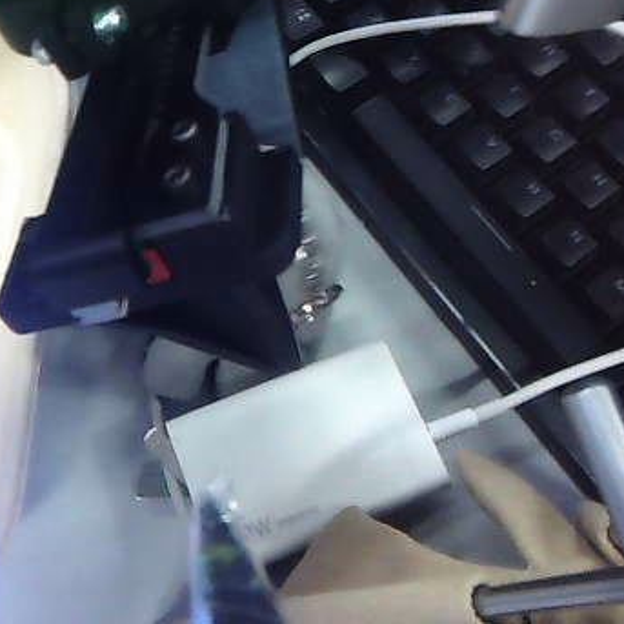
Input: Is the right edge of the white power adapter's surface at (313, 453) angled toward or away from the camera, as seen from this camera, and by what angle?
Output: 7° away.
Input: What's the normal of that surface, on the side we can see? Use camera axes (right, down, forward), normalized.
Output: (0.12, -0.26, -0.96)
